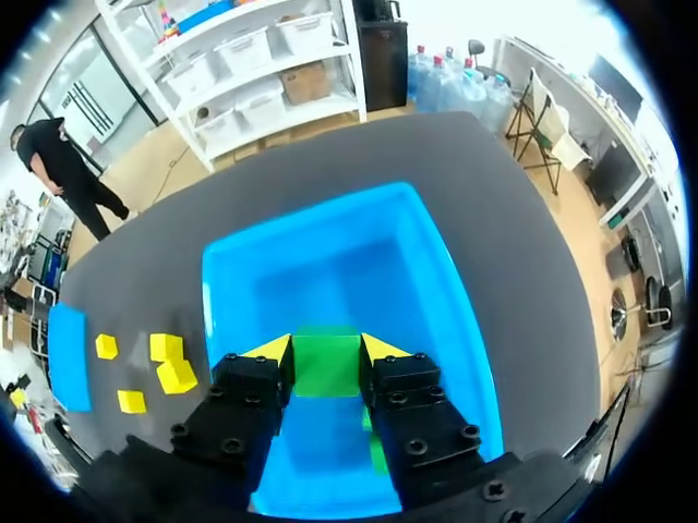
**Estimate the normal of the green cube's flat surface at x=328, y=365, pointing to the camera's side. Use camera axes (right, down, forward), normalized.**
(0.02, -0.06, -1.00)

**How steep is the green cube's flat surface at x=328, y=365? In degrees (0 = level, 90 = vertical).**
19°

